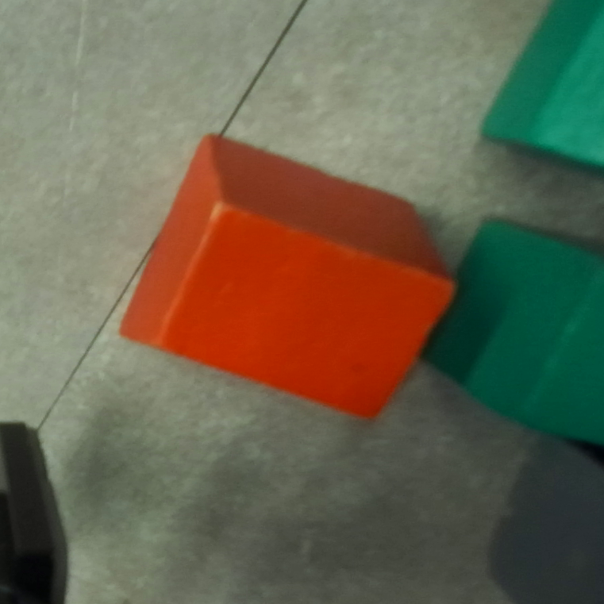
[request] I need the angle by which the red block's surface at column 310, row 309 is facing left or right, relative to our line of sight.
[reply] Right by 17 deg
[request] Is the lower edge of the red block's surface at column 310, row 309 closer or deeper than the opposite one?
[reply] Deeper
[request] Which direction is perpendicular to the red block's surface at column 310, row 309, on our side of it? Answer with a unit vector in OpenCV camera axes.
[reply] x=0.27, y=0.28, z=-0.92
